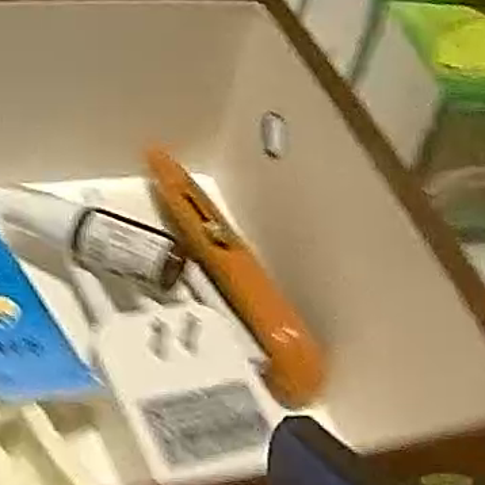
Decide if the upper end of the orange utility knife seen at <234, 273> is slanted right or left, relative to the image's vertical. Left.
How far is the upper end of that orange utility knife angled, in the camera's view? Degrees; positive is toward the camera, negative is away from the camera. -32
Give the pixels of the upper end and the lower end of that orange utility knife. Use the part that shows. <145, 153> and <321, 394>
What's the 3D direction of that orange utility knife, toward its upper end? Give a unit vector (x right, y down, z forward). (-0.51, -0.67, 0.53)
